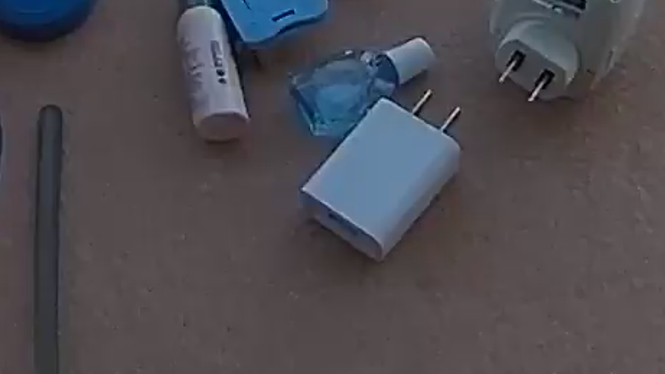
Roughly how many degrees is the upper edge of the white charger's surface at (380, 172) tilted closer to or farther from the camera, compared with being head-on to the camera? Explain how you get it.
Normal (right, down, forward): [-0.06, -0.43, -0.90]
Result: Farther from the camera by 26°.
